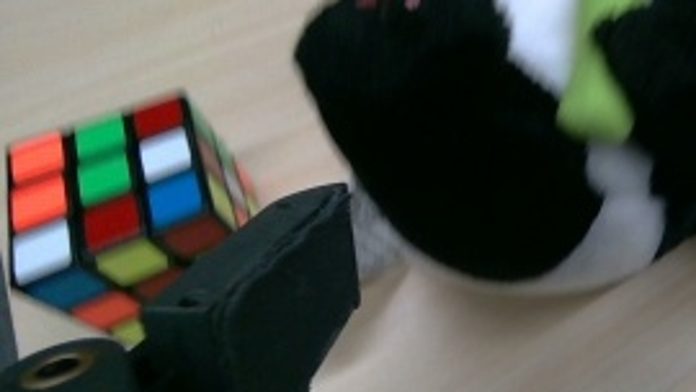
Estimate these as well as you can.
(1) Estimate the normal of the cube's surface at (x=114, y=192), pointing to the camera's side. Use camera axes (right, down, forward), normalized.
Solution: [-0.27, -0.52, -0.81]
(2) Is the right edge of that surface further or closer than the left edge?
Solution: closer
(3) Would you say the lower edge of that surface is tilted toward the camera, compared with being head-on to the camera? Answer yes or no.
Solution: yes
